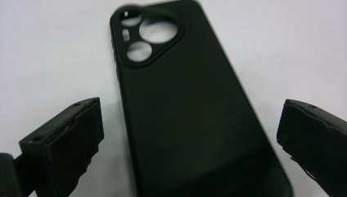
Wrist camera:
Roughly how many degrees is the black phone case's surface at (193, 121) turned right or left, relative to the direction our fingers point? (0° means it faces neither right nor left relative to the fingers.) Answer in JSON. {"direction": "none", "degrees": 0}
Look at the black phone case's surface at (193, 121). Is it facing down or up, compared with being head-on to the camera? Up
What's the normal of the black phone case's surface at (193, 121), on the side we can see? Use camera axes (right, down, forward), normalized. [0.00, -0.37, -0.93]
